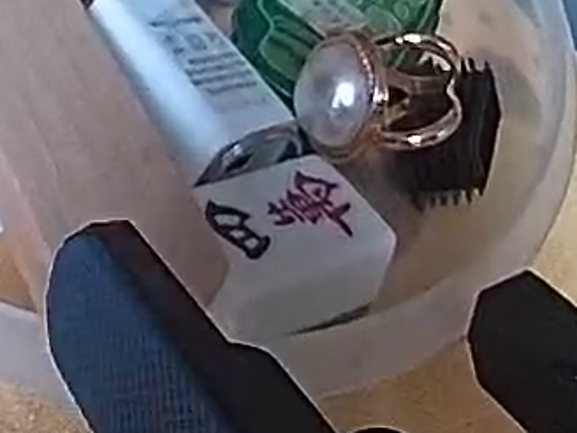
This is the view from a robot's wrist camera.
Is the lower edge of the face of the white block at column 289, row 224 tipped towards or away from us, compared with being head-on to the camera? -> Towards.
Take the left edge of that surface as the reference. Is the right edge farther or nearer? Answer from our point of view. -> Farther.
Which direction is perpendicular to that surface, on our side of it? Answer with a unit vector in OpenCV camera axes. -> [0.24, -0.77, -0.59]
